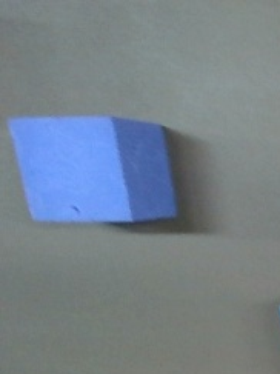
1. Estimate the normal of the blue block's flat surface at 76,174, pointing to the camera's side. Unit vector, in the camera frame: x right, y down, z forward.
x=-0.49, y=0.06, z=-0.87
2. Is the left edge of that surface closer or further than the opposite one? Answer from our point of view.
Further
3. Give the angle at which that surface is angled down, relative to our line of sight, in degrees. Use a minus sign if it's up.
4
